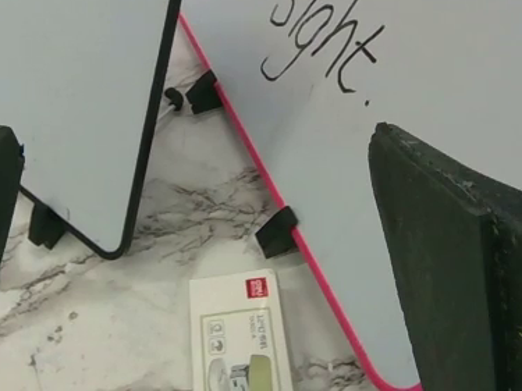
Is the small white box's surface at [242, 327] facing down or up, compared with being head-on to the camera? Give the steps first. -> Normal (right, down, forward): [-0.11, -0.57, -0.81]
Result: Up.
